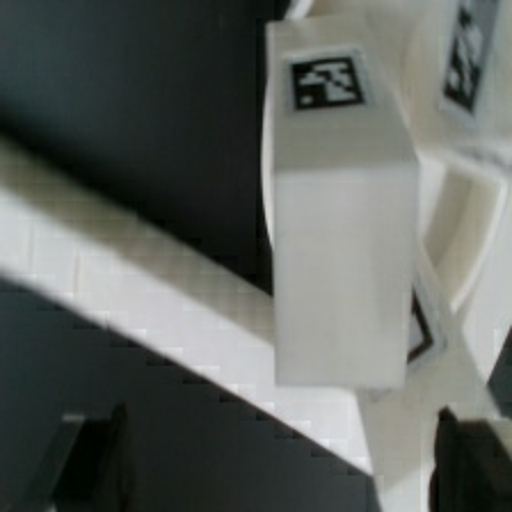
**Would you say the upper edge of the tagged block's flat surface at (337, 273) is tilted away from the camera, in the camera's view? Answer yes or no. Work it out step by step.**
Normal (right, down, forward): [-0.02, 0.39, -0.92]
Result: No.

